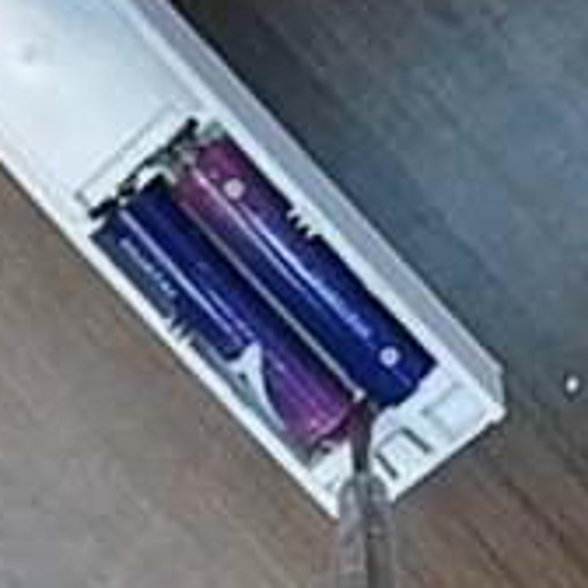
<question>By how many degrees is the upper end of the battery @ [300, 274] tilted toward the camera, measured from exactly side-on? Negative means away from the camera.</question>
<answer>5</answer>
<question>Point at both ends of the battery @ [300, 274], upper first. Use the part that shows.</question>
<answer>[190, 155] and [412, 393]</answer>
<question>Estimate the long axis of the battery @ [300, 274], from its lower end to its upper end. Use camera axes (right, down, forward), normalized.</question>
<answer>x=-0.68, y=-0.73, z=-0.09</answer>
